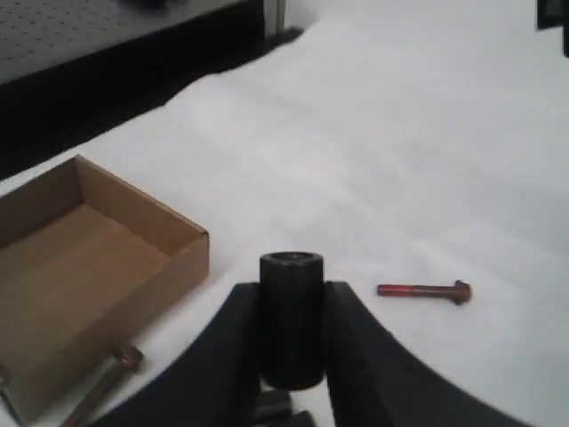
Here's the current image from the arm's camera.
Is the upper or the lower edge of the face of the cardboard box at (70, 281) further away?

Upper

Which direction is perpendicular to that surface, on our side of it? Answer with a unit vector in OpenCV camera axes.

x=0.18, y=-0.76, z=-0.63

